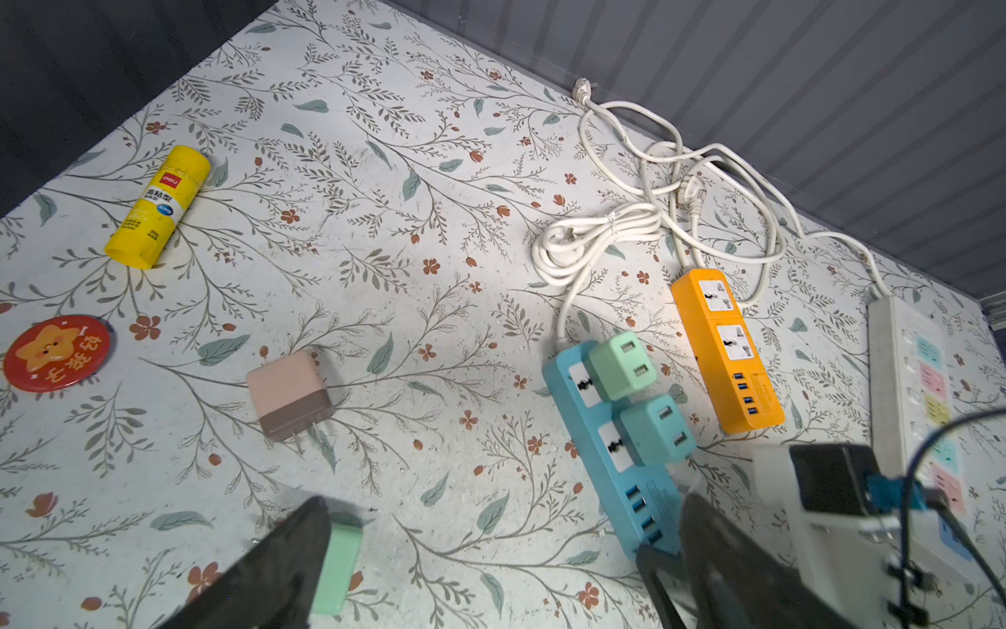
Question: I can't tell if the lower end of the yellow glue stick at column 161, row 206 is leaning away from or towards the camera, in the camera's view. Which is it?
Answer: Towards.

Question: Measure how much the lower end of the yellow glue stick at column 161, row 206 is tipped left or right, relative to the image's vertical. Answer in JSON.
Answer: {"direction": "left", "degrees": 33}

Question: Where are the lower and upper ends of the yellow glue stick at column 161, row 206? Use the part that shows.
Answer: column 124, row 264 and column 197, row 150

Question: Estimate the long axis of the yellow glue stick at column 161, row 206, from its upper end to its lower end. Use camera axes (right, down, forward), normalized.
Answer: [-0.11, 0.89, -0.43]

